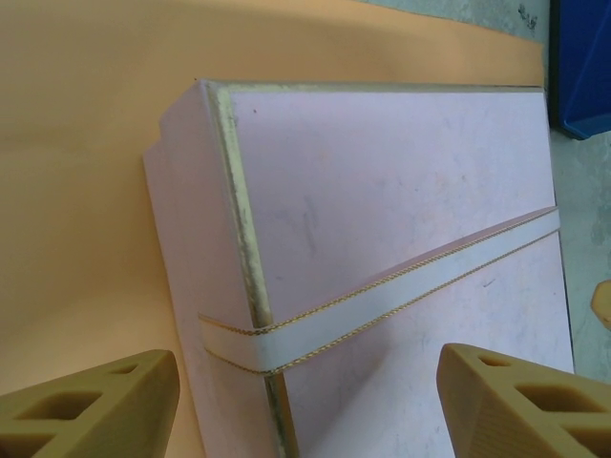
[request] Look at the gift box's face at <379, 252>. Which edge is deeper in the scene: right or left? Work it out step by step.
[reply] Normal (right, down, forward): (0.58, -0.01, -0.82)
Result: right
